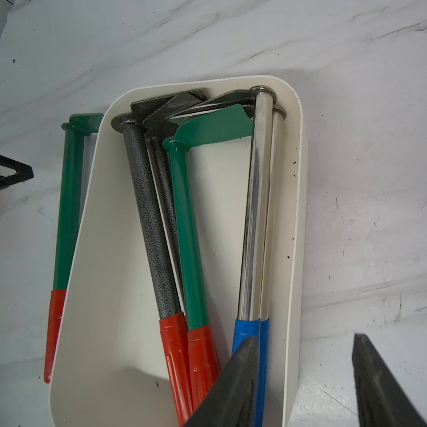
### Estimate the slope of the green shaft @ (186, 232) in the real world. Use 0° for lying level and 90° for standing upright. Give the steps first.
Ends: lower (199, 327); upper (174, 137)
Axis, upper to lower (right, down, forward): [0.15, 0.93, -0.34]
Up: [-0.49, -0.20, -0.85]
Result: 2°.

